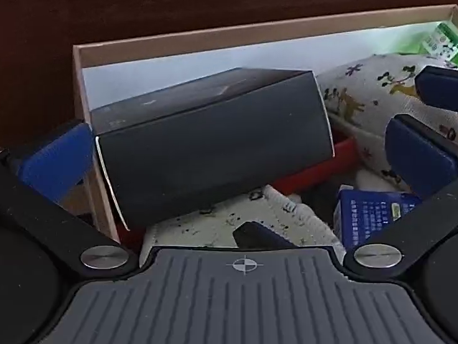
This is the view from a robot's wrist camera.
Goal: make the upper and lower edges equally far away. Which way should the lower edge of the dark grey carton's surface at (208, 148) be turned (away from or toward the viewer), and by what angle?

Turn it 10° toward the viewer.

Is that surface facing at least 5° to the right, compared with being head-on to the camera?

Yes.

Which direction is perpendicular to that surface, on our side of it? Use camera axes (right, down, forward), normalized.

[0.28, 0.22, -0.93]

